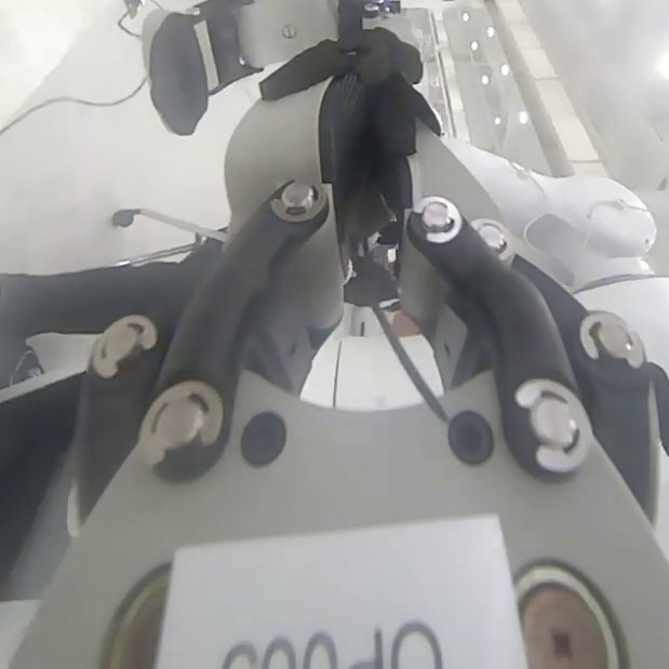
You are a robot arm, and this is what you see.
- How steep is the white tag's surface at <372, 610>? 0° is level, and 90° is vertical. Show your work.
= Normal (right, down, forward): (-0.07, -0.52, -0.85)
Up: (1.00, 0.01, -0.10)
Result: 90 deg
